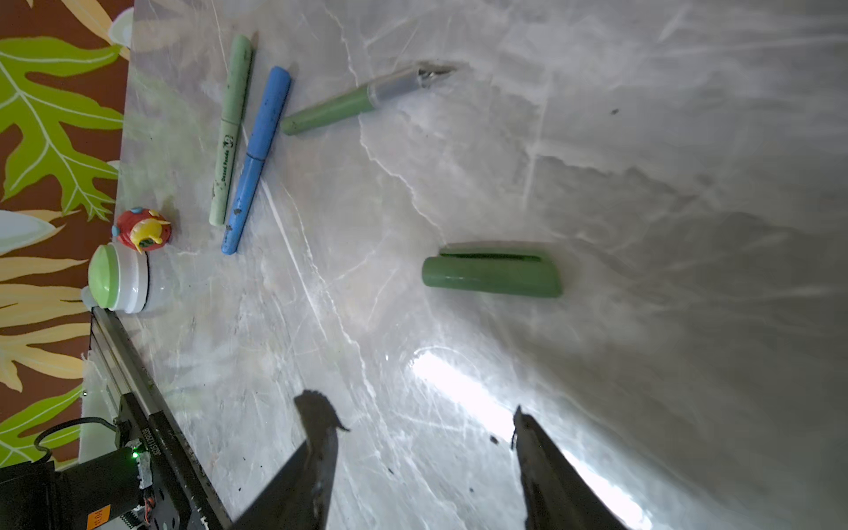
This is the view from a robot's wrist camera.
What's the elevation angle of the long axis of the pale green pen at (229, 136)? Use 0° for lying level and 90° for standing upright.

1 degree.

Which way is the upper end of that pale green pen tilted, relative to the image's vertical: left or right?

Right.

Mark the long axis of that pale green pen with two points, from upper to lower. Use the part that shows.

(244, 36) and (215, 225)

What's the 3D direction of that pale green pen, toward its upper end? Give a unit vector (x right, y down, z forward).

(0.31, -0.92, -0.23)

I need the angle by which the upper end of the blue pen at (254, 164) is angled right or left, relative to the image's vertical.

17 degrees right.

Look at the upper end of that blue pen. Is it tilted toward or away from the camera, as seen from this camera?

Toward the camera.

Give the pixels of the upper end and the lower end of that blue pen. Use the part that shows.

(283, 68) and (226, 254)

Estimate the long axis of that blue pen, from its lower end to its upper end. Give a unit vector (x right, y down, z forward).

(0.49, -0.81, -0.33)

